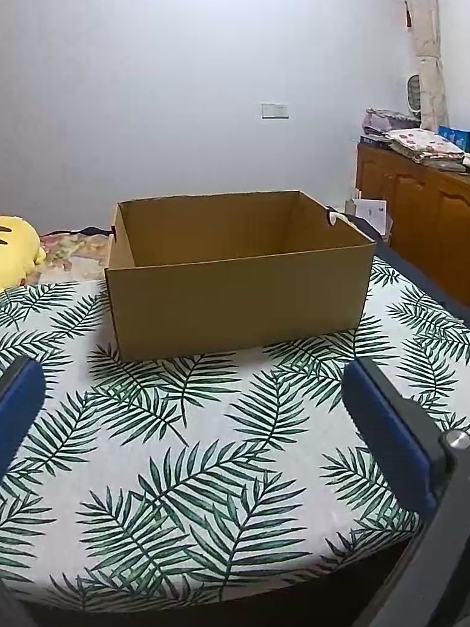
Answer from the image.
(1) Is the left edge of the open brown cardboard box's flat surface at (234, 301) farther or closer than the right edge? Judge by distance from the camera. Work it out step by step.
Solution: Normal (right, down, forward): (0.24, 0.59, -0.77)
Result: Closer.
